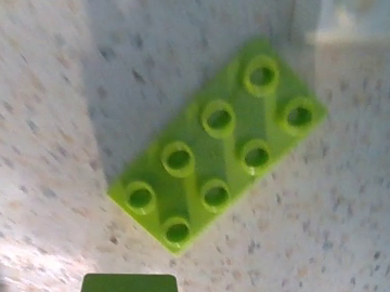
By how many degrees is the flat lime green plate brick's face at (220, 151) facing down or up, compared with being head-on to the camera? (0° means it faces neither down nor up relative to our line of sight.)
down by 8°
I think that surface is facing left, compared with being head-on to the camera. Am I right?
no
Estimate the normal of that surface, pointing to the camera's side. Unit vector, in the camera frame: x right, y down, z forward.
(0.14, 0.12, -0.98)
